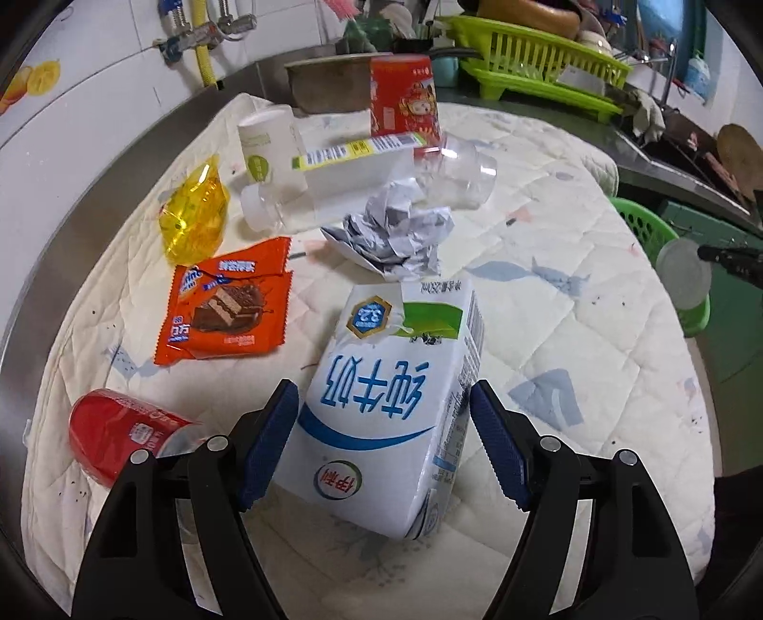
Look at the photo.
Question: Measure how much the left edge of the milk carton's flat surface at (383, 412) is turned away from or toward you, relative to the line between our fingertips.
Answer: away from me by 19°

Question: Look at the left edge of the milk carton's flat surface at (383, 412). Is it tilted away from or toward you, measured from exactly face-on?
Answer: away from me

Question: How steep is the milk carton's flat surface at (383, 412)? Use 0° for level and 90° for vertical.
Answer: 15°

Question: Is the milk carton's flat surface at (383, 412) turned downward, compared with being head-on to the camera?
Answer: no

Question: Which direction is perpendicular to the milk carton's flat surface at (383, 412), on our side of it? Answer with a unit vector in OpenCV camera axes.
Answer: x=-0.32, y=-0.55, z=-0.77

